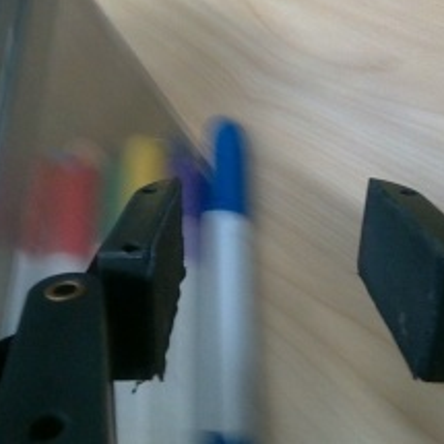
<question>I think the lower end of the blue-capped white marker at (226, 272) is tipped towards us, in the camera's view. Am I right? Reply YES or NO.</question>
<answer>YES</answer>
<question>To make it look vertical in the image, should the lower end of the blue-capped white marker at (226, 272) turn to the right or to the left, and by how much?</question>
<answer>Turn it to the right by 1 degree</answer>
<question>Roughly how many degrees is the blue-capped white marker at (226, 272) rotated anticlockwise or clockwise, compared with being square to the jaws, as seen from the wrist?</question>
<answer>Clockwise by 1 degree</answer>
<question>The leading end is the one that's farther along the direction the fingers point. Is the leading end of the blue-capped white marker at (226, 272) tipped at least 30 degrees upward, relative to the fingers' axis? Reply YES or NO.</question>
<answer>YES</answer>
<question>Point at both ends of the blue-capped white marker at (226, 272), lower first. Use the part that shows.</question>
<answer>(224, 443) and (228, 118)</answer>
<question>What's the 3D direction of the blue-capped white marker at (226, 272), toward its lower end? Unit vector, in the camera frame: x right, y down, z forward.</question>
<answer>x=-0.02, y=0.96, z=-0.28</answer>
